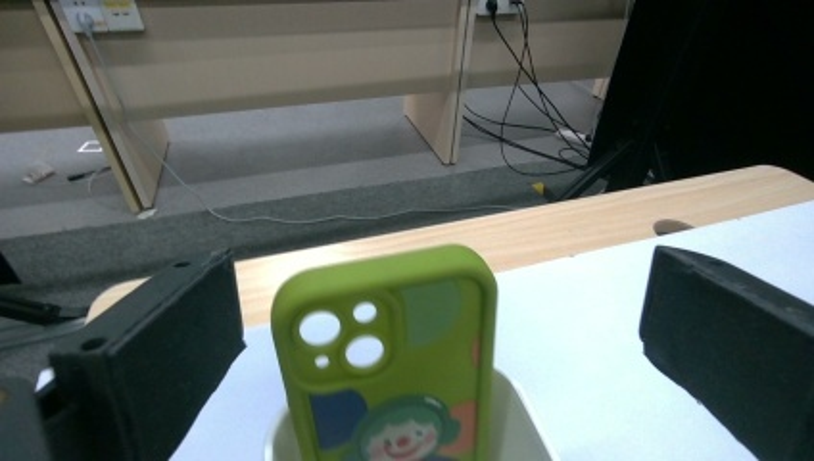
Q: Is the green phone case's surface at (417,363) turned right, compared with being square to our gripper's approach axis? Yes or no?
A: yes
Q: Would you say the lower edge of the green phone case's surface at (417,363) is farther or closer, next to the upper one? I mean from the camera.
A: farther
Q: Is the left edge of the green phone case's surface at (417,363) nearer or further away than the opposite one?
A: nearer
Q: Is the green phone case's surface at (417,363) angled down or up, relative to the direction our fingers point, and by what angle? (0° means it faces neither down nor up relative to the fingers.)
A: down by 7°
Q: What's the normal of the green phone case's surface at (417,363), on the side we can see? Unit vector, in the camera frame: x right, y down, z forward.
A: x=0.27, y=0.41, z=-0.87
